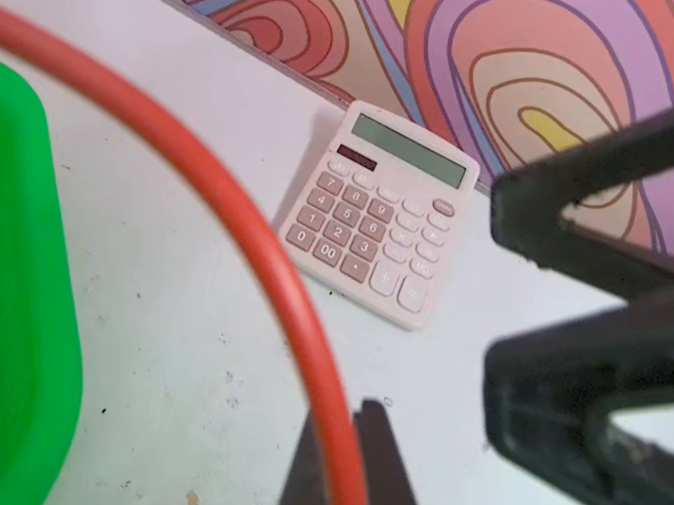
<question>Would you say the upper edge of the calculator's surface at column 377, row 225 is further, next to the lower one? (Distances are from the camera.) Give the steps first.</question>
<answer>Normal (right, down, forward): (0.21, -0.46, -0.86)
Result: yes</answer>
